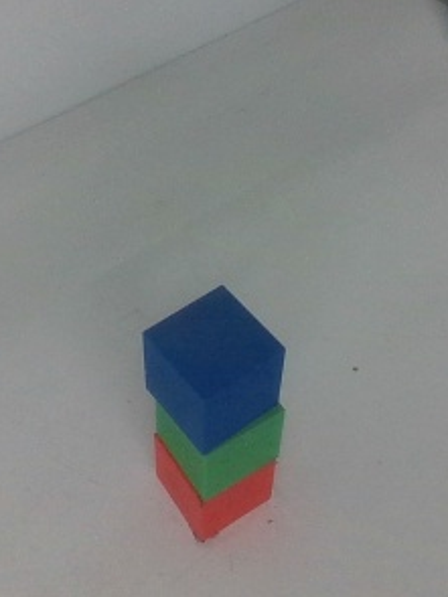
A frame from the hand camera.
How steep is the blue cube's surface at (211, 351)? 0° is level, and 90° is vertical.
5°
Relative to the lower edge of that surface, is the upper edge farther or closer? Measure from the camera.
farther
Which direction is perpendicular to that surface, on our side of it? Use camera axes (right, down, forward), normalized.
(-0.05, -0.53, -0.84)
